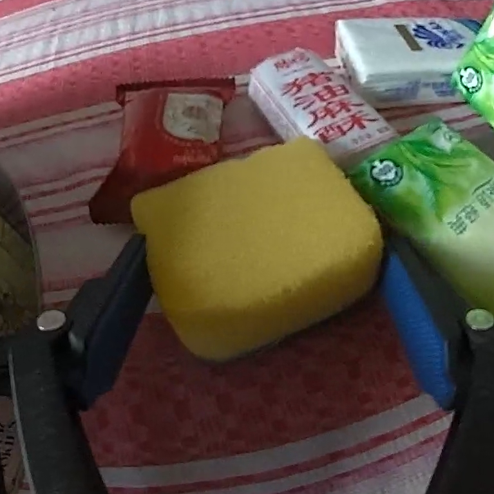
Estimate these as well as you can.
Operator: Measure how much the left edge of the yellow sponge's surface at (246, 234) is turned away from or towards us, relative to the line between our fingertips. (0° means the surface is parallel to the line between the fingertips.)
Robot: away from us by 5 degrees
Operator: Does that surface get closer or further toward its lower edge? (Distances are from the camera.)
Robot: closer
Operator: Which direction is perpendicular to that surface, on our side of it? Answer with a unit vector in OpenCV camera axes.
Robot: x=-0.11, y=-0.55, z=-0.83
